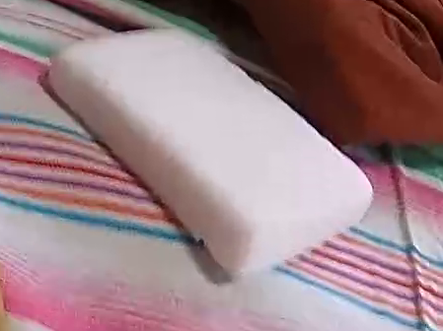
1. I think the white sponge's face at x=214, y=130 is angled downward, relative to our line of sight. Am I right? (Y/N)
N
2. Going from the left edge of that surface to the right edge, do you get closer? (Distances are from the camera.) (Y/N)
N
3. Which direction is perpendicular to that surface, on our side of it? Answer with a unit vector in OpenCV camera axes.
[0.24, -0.72, -0.65]
